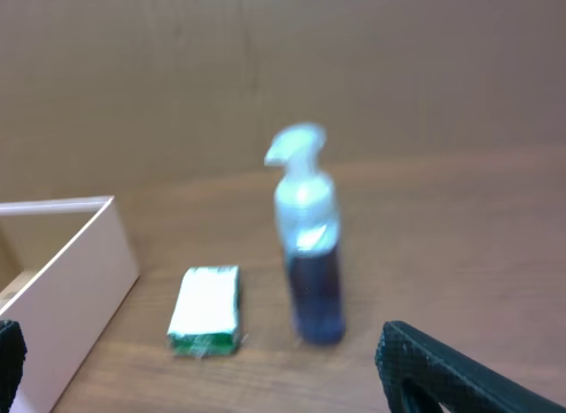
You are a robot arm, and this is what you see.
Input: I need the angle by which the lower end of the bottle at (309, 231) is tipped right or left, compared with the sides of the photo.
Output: right by 6 degrees
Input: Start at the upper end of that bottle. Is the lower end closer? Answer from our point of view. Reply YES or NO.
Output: NO
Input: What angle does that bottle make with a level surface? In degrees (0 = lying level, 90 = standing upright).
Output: 85 degrees
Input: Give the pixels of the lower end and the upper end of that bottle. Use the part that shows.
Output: (320, 343) and (298, 124)
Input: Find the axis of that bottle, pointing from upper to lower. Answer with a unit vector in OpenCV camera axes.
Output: [0.11, 0.91, 0.41]
